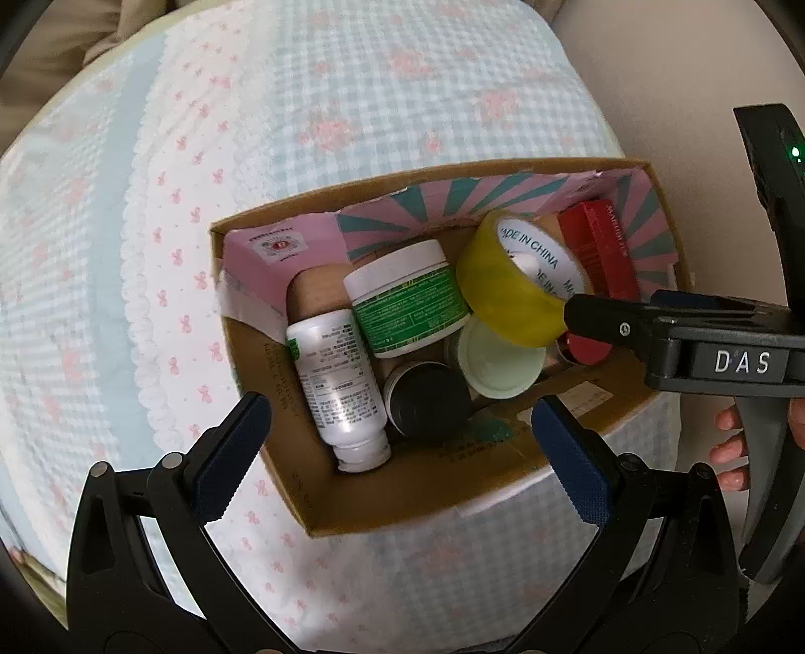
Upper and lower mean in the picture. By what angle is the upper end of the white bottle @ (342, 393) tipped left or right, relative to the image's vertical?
16 degrees left
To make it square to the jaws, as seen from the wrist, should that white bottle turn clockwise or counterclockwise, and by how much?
turn it 15 degrees clockwise
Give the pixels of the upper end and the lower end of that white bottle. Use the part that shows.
(320, 313) and (367, 471)
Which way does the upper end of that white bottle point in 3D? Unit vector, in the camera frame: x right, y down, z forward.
(-0.24, -0.97, -0.06)
